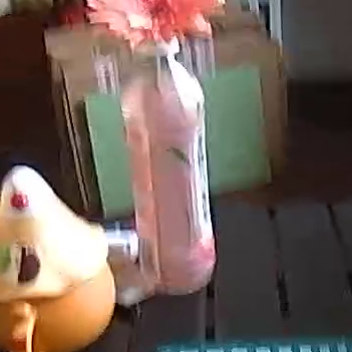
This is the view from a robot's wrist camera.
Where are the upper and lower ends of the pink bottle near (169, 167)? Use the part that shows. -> (159, 42) and (182, 293)
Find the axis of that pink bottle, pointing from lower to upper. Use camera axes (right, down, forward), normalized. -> [-0.09, -0.93, -0.35]
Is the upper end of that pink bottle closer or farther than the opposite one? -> Closer
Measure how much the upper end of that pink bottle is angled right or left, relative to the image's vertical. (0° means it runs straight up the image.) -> Left by 5 degrees
